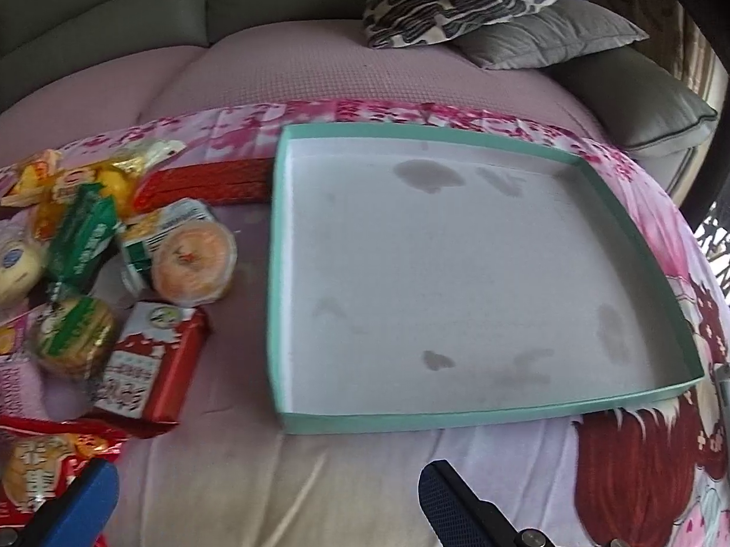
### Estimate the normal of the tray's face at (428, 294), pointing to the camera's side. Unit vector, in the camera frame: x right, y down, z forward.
(0.08, -0.64, -0.77)

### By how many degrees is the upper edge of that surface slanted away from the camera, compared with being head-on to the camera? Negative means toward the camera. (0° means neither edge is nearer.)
38

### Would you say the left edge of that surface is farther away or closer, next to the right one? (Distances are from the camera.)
Closer

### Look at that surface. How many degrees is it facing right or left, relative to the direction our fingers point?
Left by 12 degrees

